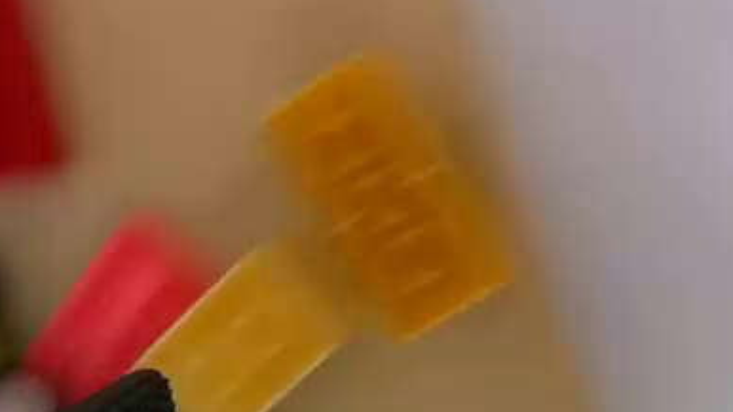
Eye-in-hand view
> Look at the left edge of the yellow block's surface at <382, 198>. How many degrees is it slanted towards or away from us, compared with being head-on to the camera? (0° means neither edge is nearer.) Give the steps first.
Normal (right, down, forward): [-0.38, 0.21, -0.90]
Result: 22° away from us.
